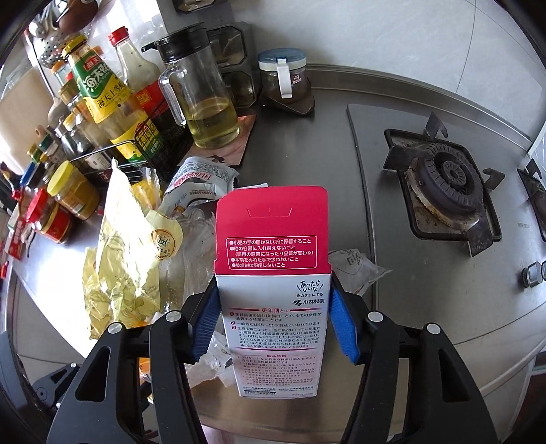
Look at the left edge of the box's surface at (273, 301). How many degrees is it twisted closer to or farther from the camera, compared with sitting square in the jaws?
3° farther

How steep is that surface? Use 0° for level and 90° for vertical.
37°

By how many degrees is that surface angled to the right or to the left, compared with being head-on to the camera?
3° left

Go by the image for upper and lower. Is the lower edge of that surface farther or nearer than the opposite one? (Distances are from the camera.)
farther

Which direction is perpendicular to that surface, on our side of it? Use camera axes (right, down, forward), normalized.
(-0.05, 0.14, -0.99)

